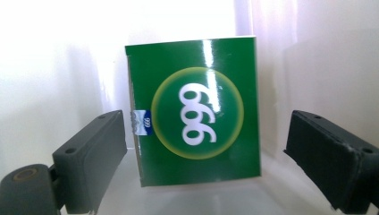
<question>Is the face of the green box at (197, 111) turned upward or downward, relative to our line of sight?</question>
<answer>down</answer>
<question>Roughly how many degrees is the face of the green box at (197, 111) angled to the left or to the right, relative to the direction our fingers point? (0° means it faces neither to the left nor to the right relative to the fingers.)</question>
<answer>1° right</answer>
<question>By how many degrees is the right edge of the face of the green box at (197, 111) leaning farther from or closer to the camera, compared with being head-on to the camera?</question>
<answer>4° farther</answer>
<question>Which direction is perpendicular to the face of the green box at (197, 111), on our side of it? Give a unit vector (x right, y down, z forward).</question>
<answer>x=0.02, y=0.12, z=-0.99</answer>
